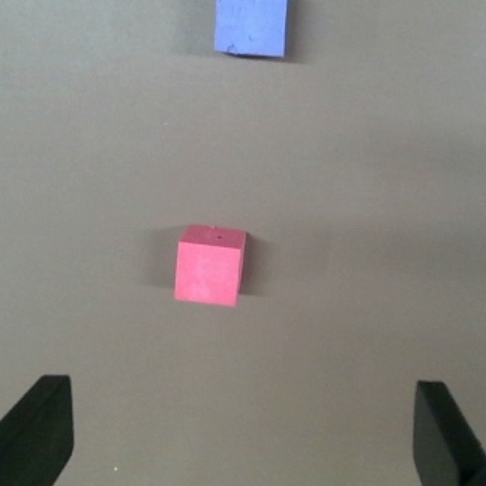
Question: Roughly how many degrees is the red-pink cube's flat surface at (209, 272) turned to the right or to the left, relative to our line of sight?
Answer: To the left by 8 degrees

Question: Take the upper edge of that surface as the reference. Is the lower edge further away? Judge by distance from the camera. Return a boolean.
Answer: True

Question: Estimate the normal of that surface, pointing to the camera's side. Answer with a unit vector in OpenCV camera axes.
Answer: [-0.07, 0.29, -0.96]

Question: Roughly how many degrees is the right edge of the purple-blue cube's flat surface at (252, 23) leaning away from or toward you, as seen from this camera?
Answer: 0 degrees

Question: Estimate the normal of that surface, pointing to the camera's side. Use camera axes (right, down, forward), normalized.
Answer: [-0.02, 0.28, -0.96]

